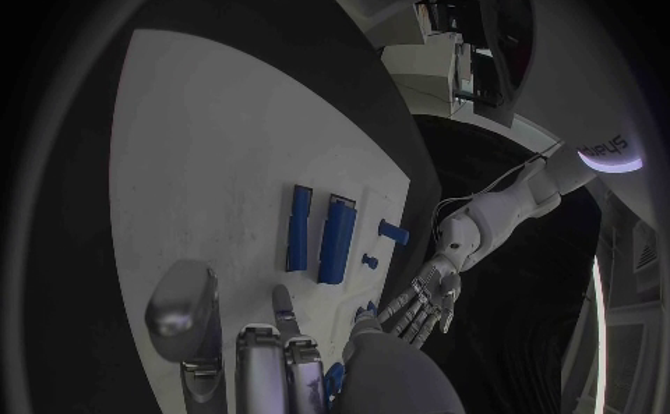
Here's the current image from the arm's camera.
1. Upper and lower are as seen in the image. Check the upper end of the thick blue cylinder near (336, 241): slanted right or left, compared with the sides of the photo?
right
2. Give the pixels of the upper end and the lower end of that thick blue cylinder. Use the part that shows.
(344, 198) and (329, 284)
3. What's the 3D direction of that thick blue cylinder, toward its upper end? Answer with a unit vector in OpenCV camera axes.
x=0.21, y=-0.98, z=-0.02
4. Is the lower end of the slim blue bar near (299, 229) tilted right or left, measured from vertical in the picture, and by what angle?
5 degrees left
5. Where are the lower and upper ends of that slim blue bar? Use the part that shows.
(295, 272) and (303, 186)
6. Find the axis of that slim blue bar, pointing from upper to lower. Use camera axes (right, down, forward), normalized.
x=-0.15, y=0.99, z=-0.01
